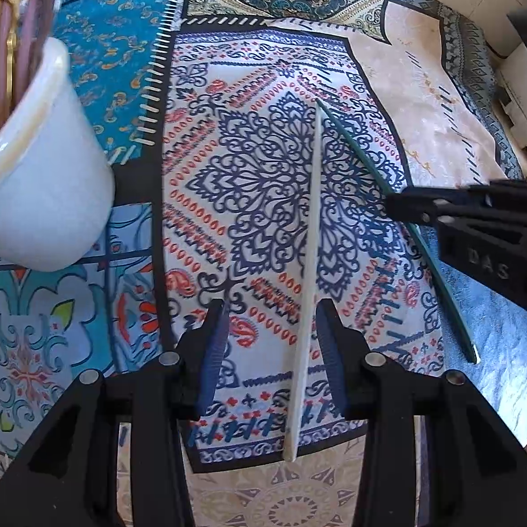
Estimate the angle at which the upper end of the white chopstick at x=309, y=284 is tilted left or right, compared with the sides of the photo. 5 degrees right
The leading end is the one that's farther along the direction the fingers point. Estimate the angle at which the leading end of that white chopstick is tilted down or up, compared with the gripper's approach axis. 56 degrees up
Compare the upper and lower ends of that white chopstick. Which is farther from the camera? Upper
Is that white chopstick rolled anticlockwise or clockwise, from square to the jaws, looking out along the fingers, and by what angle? 7 degrees clockwise
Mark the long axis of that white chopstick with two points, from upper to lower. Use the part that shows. x=318, y=104 and x=288, y=461
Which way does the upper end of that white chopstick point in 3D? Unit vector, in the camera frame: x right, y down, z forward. [0.12, -0.97, 0.22]
